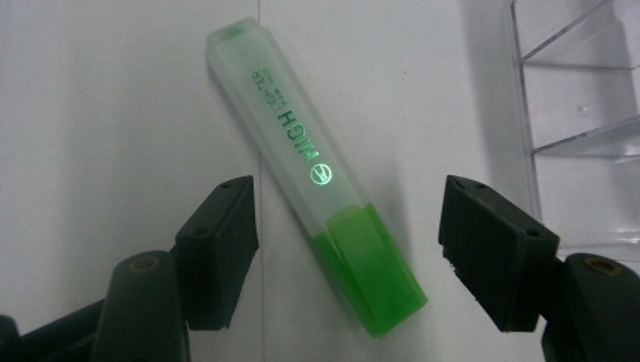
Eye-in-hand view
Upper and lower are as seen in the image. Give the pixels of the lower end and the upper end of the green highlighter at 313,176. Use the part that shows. 397,324 and 227,24
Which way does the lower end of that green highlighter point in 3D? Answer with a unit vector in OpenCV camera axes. (0.49, 0.87, -0.06)
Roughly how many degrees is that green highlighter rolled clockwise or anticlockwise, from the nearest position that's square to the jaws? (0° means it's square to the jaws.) 32° anticlockwise
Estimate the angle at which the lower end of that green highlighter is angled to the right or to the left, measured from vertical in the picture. 30° to the right
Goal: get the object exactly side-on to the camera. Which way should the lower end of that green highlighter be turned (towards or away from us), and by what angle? Turn it 6° away from us
